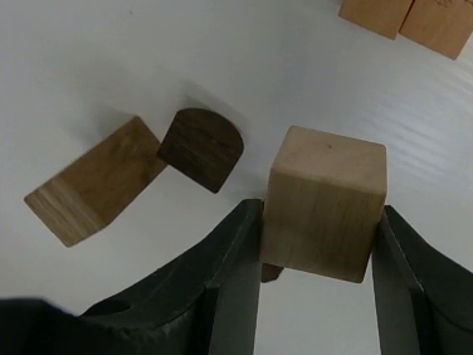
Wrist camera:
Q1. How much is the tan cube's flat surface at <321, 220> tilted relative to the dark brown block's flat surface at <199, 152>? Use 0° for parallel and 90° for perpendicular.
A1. 5°

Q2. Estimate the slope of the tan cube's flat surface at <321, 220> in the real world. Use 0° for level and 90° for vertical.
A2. 5°

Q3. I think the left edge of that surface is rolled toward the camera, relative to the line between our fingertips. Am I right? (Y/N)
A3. N

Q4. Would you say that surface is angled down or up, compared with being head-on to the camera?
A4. down

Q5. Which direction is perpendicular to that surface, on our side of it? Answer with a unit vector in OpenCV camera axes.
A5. (-0.30, 0.47, -0.83)

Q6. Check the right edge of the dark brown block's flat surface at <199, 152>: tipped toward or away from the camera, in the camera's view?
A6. toward the camera

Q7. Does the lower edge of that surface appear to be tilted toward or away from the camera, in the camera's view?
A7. away from the camera

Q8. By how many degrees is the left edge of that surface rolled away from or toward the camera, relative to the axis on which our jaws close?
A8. away from the camera by 13°

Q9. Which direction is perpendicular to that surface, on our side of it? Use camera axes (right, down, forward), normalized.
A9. (-0.35, 0.51, -0.78)

